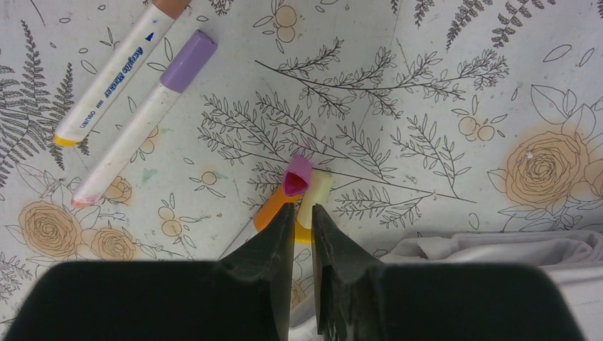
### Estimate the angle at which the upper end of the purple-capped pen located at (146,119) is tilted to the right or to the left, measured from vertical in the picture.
37° right

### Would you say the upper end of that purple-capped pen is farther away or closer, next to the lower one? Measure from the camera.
closer

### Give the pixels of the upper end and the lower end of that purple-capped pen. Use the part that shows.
(208,37) and (79,208)

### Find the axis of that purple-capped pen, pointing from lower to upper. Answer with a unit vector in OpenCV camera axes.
(0.68, -0.69, -0.25)

